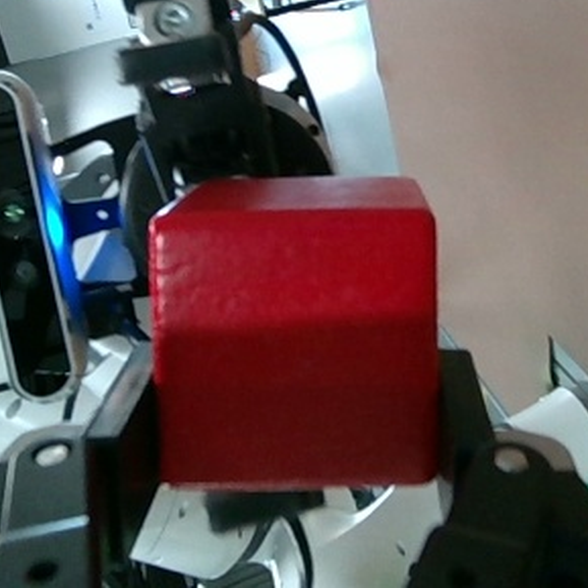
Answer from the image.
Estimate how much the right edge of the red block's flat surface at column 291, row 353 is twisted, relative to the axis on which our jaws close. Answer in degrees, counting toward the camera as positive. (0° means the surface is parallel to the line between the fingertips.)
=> 3
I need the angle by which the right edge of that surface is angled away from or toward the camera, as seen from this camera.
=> toward the camera by 7 degrees
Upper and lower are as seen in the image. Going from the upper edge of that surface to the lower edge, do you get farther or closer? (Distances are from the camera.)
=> farther
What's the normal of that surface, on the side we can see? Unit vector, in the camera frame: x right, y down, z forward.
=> (-0.12, 0.30, -0.95)
